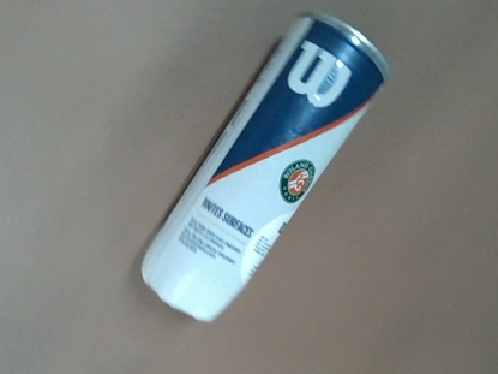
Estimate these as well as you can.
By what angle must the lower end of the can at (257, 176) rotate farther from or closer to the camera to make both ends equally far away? turn it farther from the camera by 2 degrees
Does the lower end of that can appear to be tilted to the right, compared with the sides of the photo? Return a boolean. false
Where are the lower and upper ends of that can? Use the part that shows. (170, 305) and (355, 29)
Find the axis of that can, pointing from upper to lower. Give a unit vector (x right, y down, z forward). [-0.56, 0.83, -0.01]
